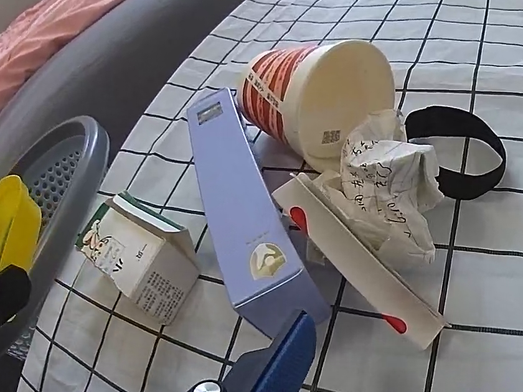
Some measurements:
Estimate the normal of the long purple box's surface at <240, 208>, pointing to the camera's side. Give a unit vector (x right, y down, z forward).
(-0.38, -0.62, -0.69)

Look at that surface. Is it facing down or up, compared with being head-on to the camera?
up

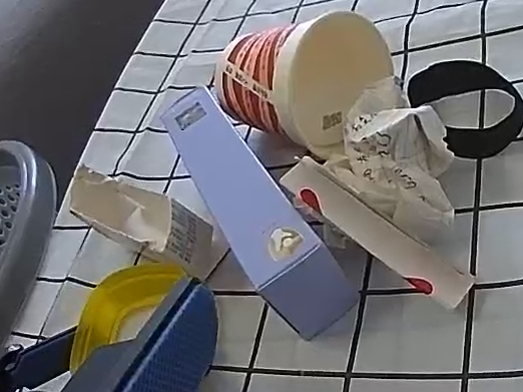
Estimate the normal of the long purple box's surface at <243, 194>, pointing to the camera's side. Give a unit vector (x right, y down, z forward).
(-0.46, -0.61, -0.65)

